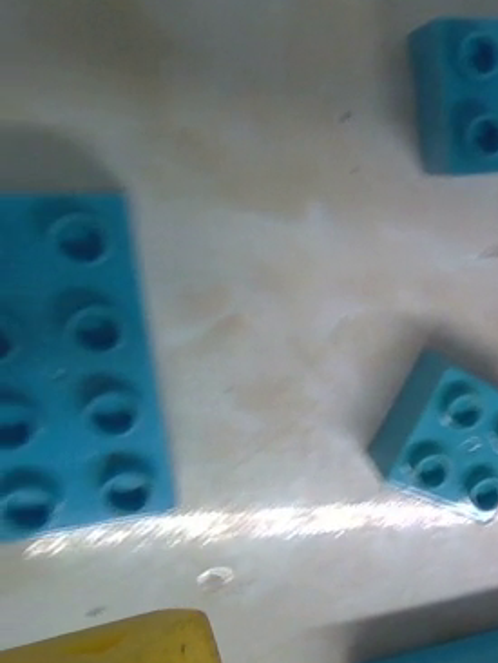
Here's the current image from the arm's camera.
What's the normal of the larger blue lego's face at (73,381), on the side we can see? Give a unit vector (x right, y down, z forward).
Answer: (0.11, 0.21, -0.97)
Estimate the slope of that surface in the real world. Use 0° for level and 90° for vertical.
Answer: 2 deg
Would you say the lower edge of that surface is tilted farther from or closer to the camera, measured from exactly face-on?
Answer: Farther from the camera
